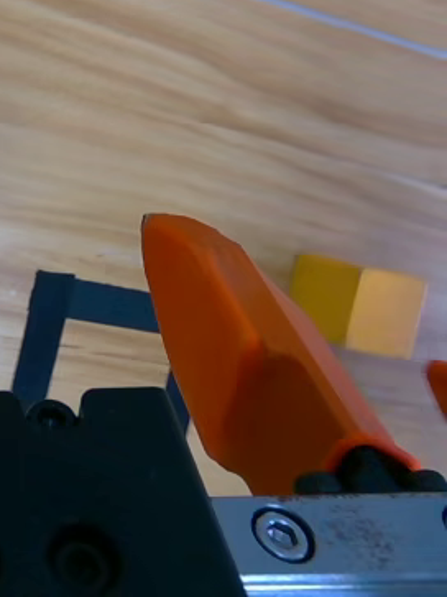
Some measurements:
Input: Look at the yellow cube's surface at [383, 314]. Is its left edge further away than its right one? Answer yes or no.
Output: No.
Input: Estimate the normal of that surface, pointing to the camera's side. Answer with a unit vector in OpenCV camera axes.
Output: (0.55, 0.22, -0.81)
